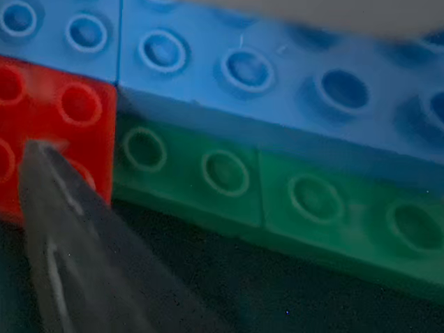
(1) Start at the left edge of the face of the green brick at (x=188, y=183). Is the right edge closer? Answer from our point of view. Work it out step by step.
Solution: Normal (right, down, forward): x=0.29, y=-0.24, z=-0.92
Result: Nope.
